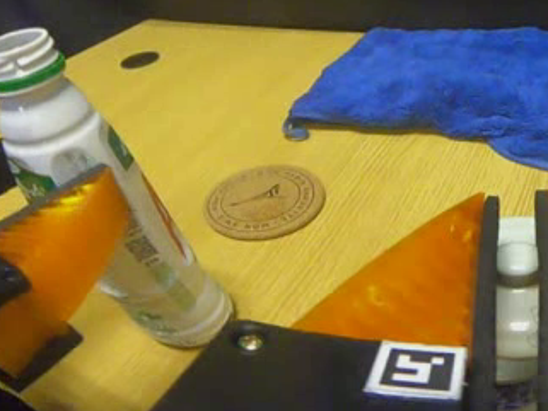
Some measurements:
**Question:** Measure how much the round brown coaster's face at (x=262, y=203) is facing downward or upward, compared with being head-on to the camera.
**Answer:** 51° up

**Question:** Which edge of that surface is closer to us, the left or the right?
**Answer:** Right

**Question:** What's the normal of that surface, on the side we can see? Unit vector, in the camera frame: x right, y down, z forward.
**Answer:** x=-0.29, y=-0.74, z=-0.61

